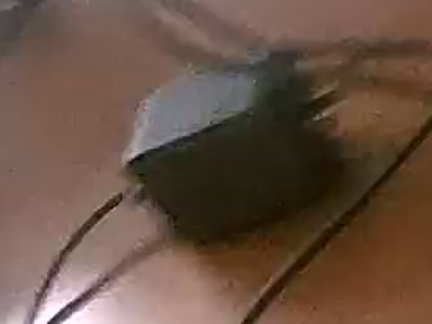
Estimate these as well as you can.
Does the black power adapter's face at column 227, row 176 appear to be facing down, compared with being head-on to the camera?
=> yes
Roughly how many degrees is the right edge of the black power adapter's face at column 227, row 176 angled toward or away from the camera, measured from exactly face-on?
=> 20 degrees toward
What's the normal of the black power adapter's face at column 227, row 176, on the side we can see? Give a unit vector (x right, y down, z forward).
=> [-0.30, 0.54, -0.79]
